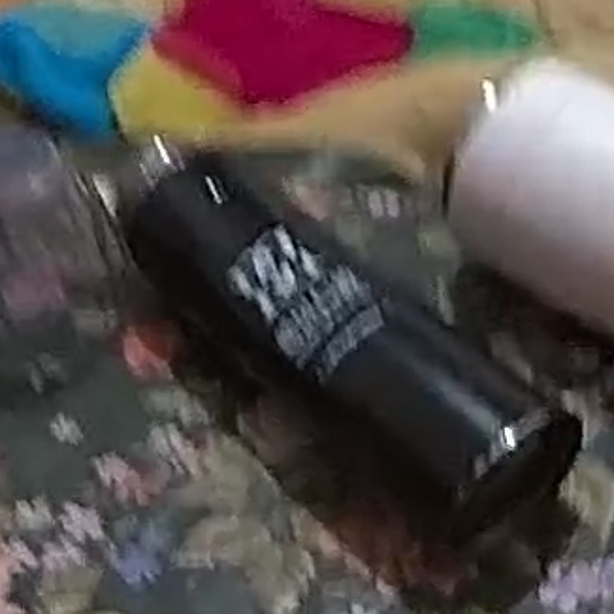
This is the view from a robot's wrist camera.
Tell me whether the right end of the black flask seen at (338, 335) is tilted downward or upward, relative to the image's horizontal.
Down
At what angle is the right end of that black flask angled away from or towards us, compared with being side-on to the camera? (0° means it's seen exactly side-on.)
Towards by 35 degrees
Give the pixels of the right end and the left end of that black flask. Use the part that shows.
(553, 491) and (129, 169)
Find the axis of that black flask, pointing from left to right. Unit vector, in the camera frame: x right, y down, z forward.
[0.65, 0.51, -0.57]
